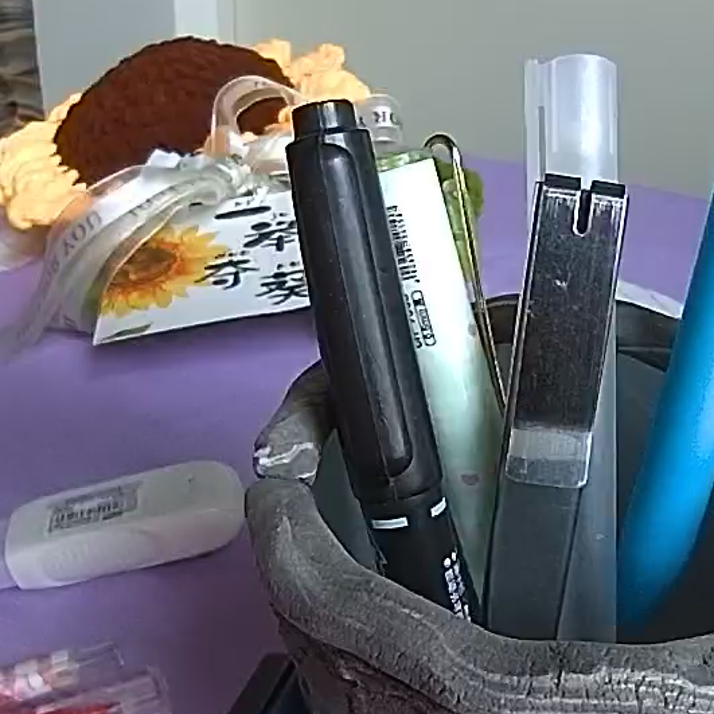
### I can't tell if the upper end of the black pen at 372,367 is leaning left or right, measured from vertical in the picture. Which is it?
left

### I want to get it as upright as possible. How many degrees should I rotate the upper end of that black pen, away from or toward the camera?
turn it 20° toward the camera

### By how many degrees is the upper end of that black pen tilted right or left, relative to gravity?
10° left

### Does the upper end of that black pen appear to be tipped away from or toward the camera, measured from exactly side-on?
toward

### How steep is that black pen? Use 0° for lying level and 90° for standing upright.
68°

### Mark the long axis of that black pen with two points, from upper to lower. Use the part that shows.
317,102 and 438,630

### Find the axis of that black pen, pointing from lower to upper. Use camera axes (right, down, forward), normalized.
[-0.23, -0.96, -0.19]

